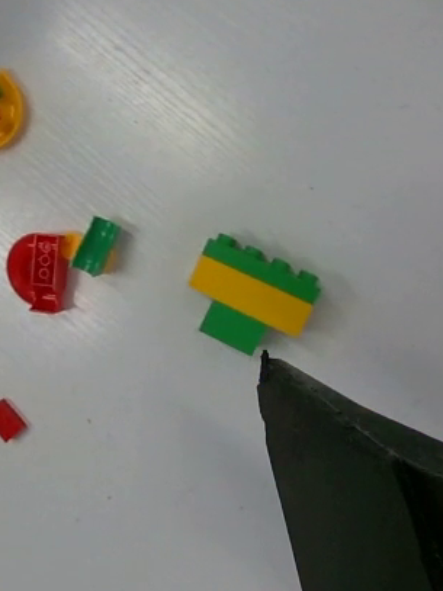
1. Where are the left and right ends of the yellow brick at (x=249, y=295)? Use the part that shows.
(x=194, y=269) and (x=306, y=321)
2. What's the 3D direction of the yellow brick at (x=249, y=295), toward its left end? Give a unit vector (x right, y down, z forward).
[-0.90, -0.44, 0.05]
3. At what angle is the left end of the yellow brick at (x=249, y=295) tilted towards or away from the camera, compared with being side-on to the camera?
0°
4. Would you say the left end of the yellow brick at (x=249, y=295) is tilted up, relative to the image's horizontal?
yep
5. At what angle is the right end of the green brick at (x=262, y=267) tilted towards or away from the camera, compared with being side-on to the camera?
towards the camera by 3°
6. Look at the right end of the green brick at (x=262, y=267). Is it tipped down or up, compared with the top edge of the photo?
down
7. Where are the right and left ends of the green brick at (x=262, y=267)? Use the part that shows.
(x=319, y=295) and (x=207, y=241)
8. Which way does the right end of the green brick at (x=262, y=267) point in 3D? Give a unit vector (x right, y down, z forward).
[0.89, 0.45, -0.09]
